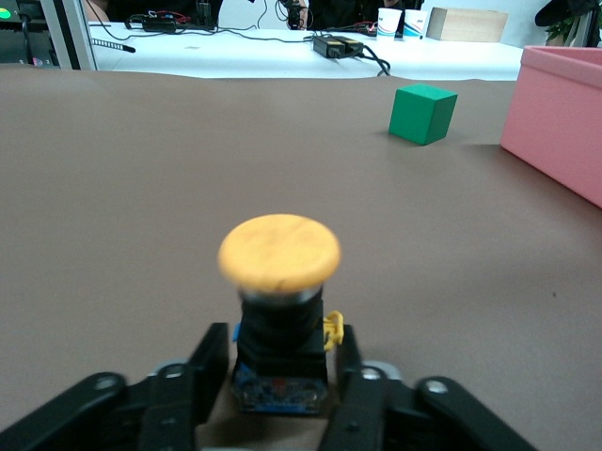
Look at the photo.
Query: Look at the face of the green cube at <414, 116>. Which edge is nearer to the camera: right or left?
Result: the right edge
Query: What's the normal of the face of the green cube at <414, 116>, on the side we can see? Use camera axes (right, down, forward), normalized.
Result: x=-0.75, y=0.32, z=-0.58
